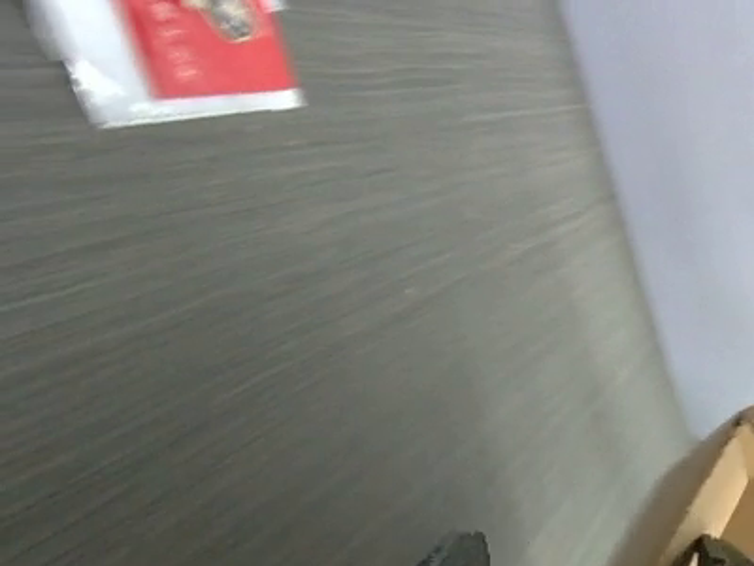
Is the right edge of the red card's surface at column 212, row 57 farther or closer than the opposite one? Farther.
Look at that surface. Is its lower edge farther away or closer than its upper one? Closer.
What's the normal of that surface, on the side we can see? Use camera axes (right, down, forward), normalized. [0.78, -0.17, -0.60]
